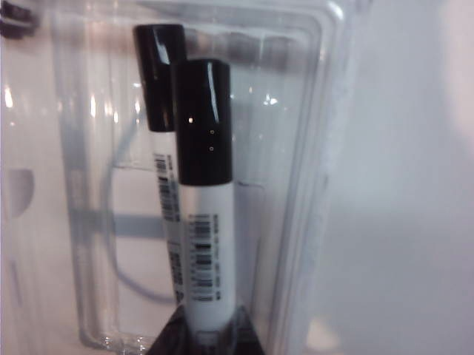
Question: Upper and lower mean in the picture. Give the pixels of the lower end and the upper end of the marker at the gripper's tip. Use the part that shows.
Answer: x=210, y=346 and x=201, y=59

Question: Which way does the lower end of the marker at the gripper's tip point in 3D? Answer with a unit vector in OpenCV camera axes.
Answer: (0.03, 1.00, 0.02)

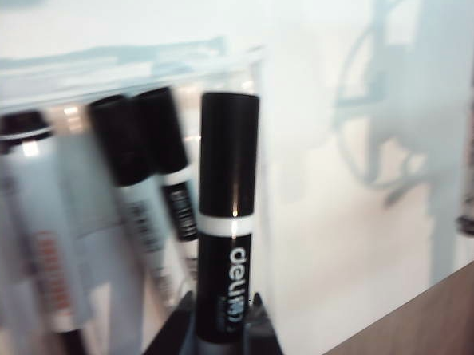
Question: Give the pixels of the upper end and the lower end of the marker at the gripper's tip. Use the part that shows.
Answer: x=232, y=93 and x=219, y=352

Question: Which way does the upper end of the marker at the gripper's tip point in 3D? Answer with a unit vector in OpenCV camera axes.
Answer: (0.05, -0.99, -0.12)

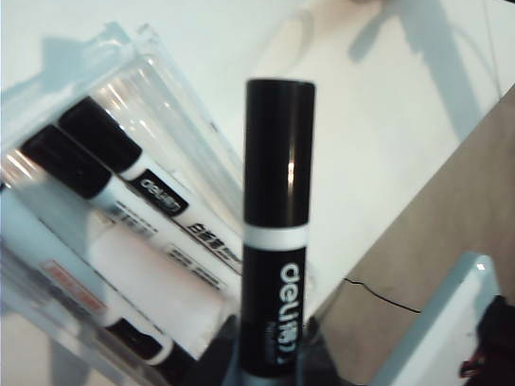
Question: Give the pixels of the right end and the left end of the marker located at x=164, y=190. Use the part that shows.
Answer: x=249, y=263 and x=68, y=109

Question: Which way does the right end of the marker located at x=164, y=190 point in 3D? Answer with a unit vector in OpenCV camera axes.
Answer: (0.56, 0.59, 0.59)

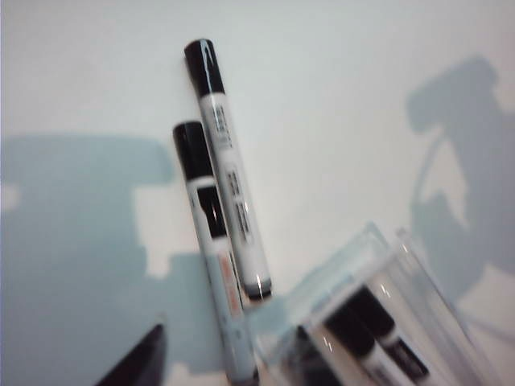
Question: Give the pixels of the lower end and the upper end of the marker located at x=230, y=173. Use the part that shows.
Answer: x=259, y=299 and x=198, y=40

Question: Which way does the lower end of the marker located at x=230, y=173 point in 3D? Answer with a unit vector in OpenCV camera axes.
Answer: (0.23, 0.97, -0.06)

